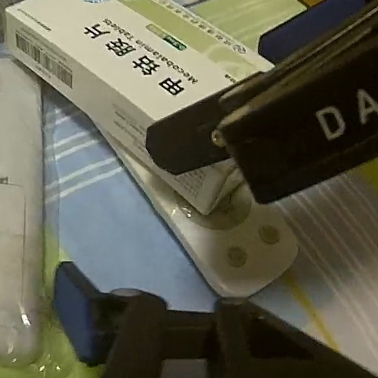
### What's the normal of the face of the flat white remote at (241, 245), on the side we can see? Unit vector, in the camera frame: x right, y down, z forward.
[0.25, -0.49, -0.84]

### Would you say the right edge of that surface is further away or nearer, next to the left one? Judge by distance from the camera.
further away

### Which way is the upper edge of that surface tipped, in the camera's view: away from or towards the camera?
away

